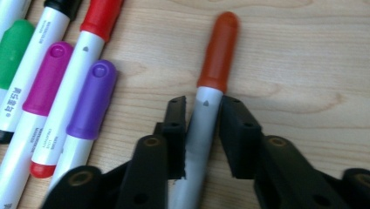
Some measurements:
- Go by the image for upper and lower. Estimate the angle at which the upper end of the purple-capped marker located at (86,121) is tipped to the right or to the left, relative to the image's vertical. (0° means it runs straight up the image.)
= Right by 21°.
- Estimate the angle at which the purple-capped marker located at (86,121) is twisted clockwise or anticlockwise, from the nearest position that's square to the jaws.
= Clockwise by 20°.
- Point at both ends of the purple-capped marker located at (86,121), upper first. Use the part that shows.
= (109,61) and (59,189)
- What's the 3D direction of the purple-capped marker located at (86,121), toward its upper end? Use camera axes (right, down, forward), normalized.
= (0.32, -0.94, 0.09)
